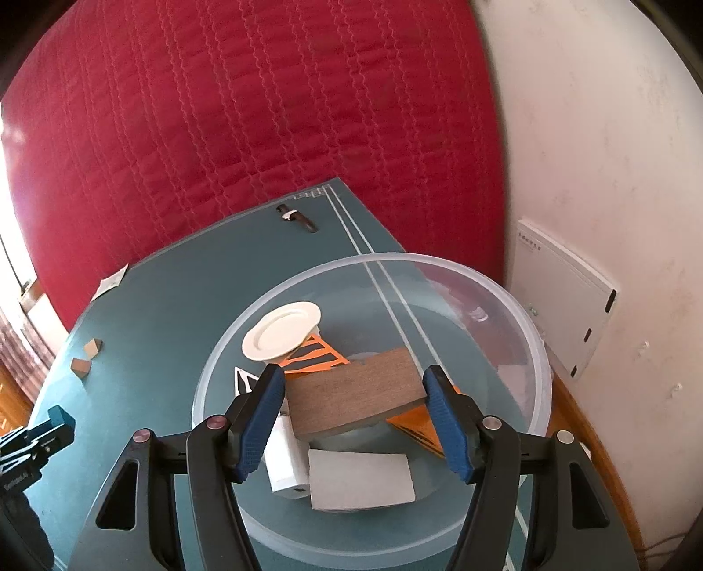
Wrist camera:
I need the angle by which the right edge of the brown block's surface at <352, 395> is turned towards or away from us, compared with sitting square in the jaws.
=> 4° towards.
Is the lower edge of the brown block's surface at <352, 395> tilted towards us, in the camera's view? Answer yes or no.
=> Yes.
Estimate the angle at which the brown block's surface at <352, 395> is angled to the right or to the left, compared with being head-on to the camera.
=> 3° left.
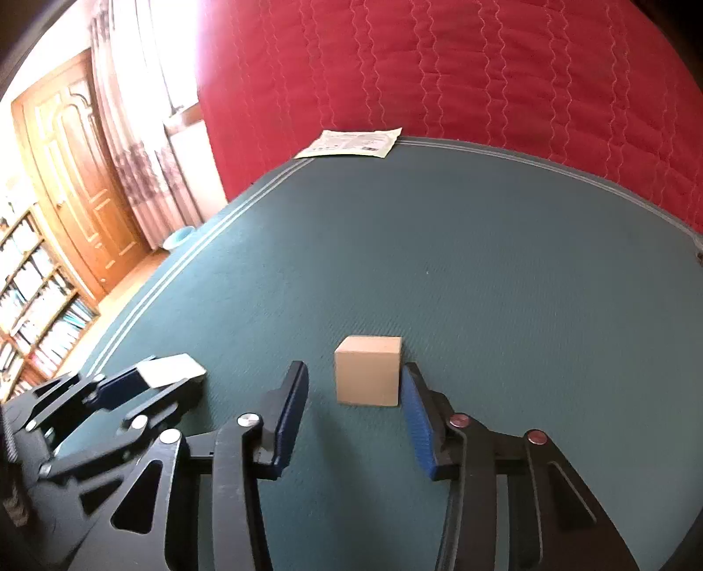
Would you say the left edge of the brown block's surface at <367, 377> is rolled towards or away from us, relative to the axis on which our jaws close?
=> Away.
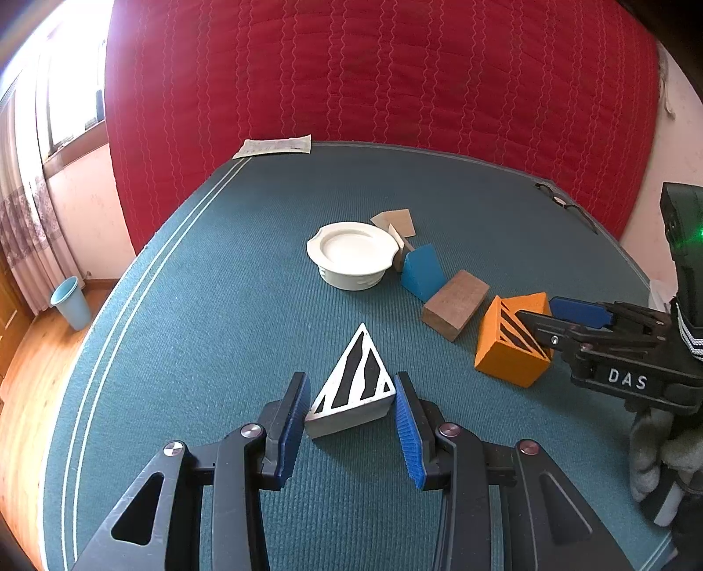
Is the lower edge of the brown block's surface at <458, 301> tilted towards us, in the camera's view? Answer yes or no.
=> Yes.
